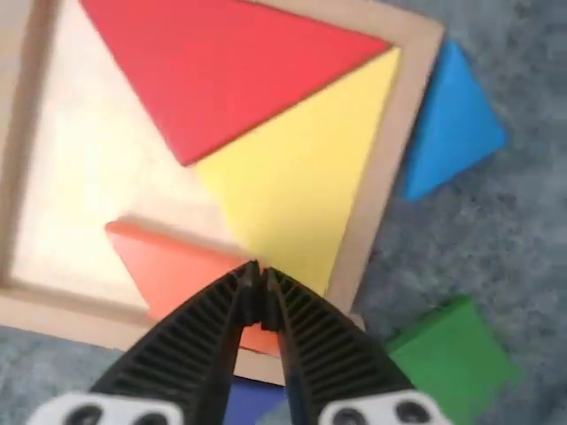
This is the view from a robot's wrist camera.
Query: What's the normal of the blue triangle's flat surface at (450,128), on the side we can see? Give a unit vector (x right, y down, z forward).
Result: (0.01, 0.18, -0.98)
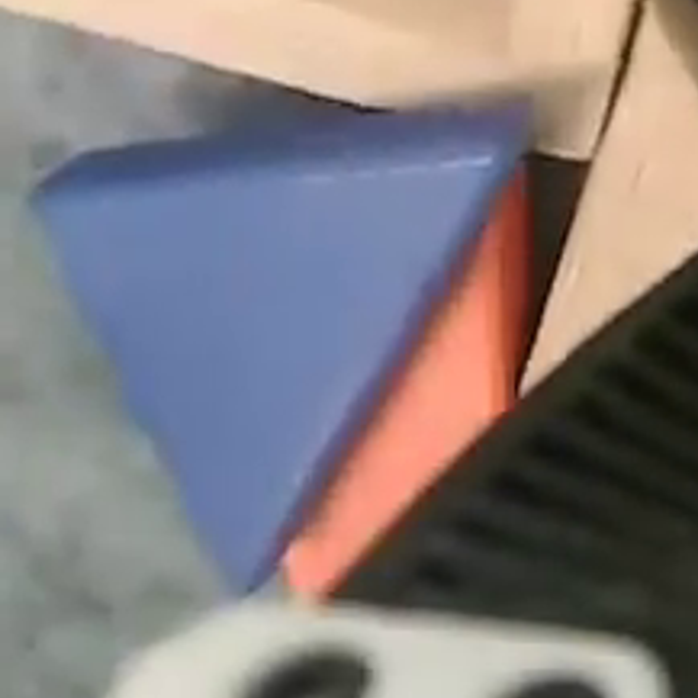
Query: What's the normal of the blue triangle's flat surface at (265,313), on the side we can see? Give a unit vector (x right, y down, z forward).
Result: (-0.40, 0.59, -0.70)
